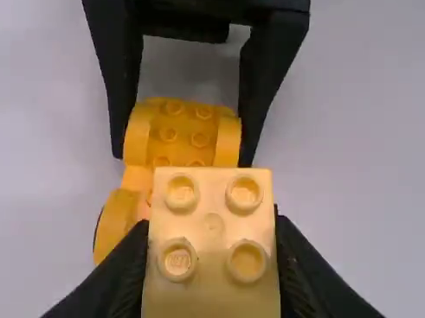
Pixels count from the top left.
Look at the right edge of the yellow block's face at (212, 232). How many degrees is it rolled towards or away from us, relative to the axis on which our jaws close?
0°
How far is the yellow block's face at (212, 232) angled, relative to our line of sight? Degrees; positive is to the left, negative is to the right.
0
